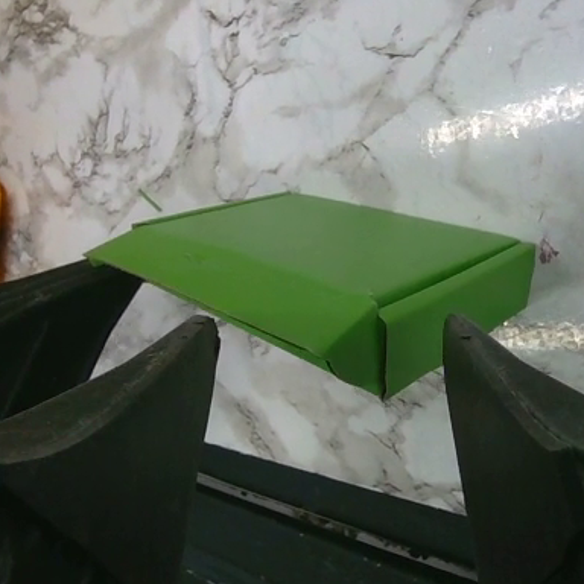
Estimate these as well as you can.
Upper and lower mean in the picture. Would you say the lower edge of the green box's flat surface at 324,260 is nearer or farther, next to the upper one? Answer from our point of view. Nearer.
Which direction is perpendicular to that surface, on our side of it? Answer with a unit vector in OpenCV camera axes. x=-0.06, y=-0.93, z=-0.37
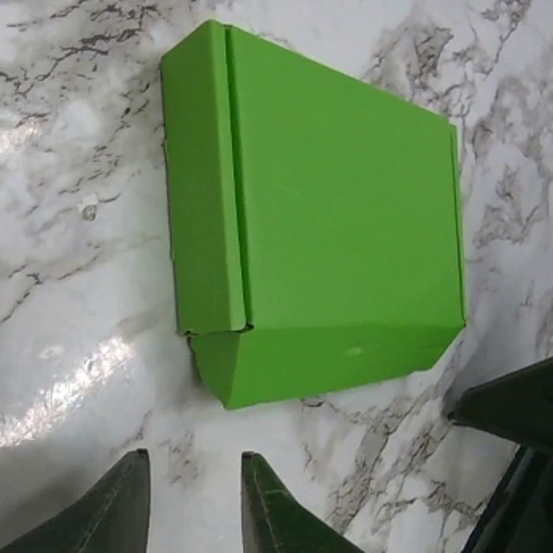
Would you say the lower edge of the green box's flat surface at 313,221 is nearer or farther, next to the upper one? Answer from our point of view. Nearer.
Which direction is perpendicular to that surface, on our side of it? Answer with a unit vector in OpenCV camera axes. x=0.72, y=-0.15, z=-0.67
